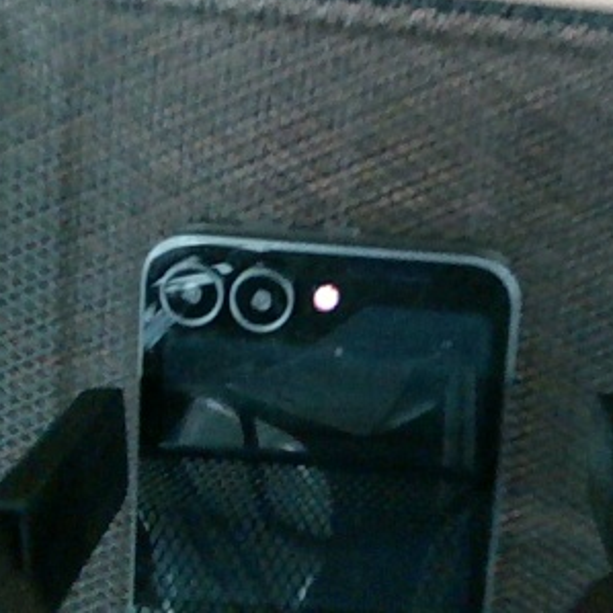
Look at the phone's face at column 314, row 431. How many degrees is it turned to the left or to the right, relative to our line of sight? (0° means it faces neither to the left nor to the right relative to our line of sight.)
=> Left by 7 degrees
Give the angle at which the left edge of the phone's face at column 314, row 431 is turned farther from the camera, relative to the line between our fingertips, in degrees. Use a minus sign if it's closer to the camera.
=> 0
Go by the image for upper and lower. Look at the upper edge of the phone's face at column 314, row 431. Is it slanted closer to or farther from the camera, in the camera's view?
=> Closer
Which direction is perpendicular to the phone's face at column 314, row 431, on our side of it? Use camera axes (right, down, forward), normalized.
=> (-0.12, 0.30, -0.95)
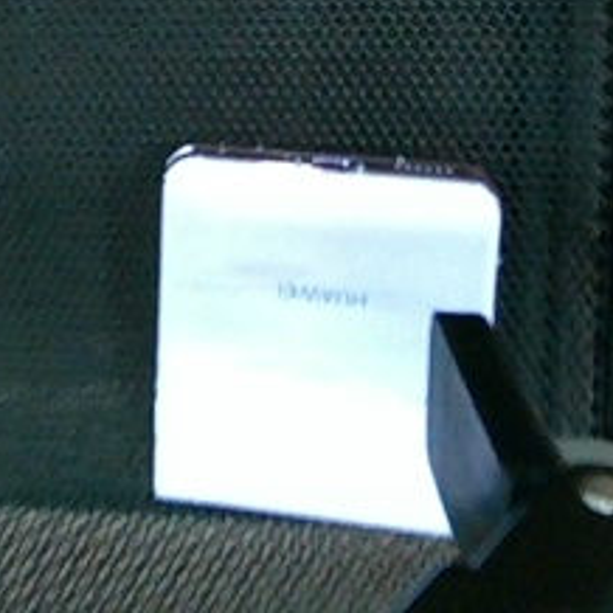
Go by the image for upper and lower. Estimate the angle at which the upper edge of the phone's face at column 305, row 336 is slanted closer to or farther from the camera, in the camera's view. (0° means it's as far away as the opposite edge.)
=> Closer by 28 degrees
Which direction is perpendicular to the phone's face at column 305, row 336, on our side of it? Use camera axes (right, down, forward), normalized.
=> (-0.06, 0.44, -0.89)
